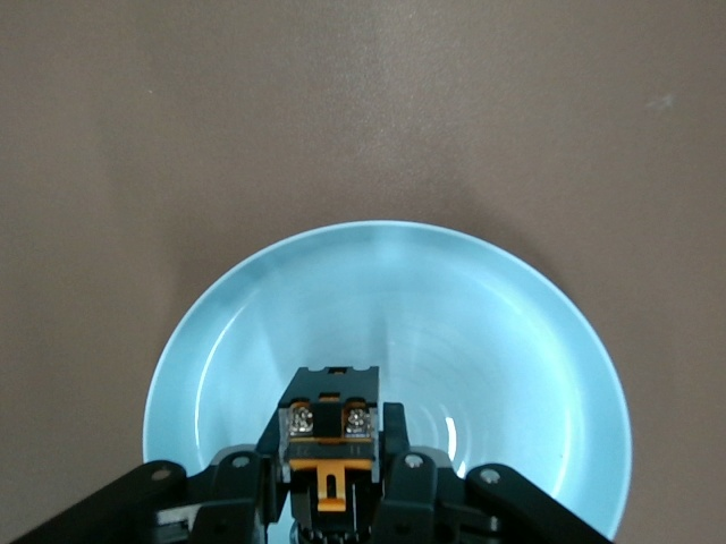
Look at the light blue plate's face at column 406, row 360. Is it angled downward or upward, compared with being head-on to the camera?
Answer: down
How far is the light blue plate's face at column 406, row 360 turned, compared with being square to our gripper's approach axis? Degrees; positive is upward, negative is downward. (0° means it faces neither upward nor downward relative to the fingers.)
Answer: -3
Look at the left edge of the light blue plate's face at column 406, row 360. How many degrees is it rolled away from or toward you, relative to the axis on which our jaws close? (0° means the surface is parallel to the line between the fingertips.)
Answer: away by 3 degrees
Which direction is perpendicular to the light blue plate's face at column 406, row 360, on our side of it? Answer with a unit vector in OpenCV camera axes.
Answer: [-0.06, 0.13, -0.99]
